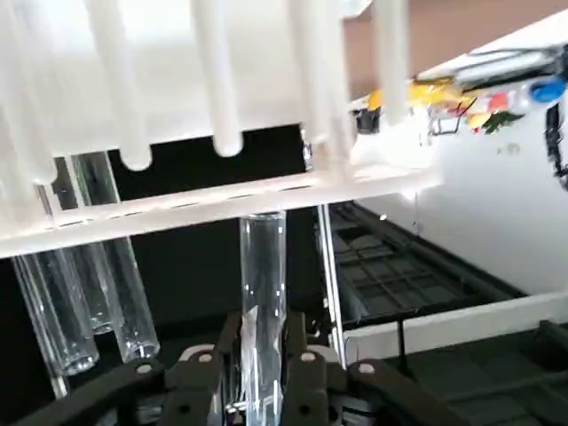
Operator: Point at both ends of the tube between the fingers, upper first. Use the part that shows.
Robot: x=265, y=211 and x=259, y=425
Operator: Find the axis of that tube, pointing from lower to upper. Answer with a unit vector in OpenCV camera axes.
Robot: x=0.03, y=-1.00, z=-0.02
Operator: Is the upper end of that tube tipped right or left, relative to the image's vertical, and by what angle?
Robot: 2° right.
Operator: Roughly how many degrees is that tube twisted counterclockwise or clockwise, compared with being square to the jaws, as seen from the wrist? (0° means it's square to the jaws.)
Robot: 2° clockwise.
